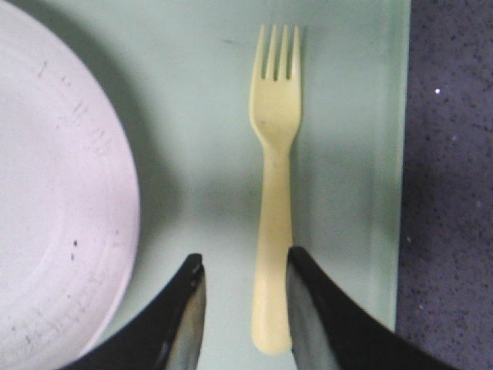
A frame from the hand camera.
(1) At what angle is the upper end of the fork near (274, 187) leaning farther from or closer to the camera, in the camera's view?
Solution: closer by 1°
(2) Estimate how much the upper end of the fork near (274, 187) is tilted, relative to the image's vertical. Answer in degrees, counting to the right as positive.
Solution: 2
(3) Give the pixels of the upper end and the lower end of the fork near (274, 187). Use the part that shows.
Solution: (279, 25) and (270, 354)
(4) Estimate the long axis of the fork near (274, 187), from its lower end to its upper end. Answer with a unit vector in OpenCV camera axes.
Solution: x=0.03, y=-1.00, z=-0.02
